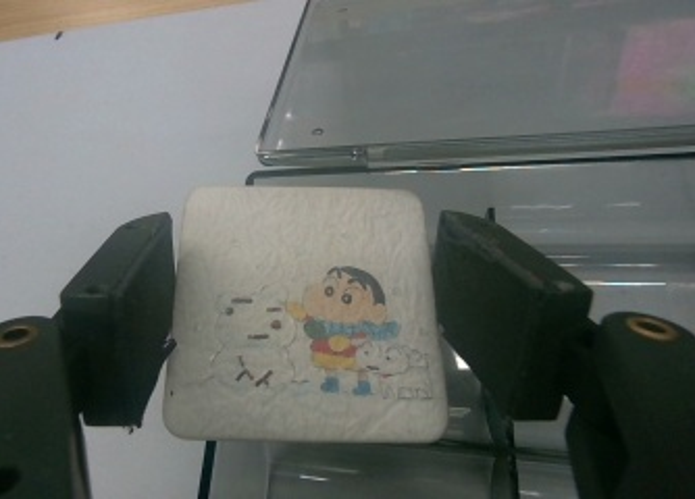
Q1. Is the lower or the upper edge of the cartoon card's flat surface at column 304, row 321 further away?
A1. the upper edge

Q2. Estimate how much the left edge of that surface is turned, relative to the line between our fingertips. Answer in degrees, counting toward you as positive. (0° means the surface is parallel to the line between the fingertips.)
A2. -1

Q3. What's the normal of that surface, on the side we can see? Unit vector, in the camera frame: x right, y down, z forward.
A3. (0.15, -0.39, -0.91)

